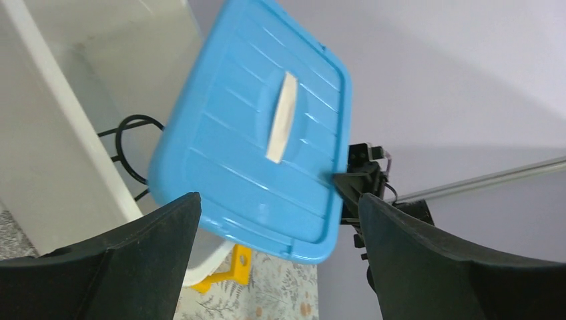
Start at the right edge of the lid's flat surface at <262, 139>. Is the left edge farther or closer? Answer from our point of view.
Closer.
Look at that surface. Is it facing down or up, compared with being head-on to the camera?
Up.
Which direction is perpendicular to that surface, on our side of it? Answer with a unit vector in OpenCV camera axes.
[0.64, -0.25, -0.72]
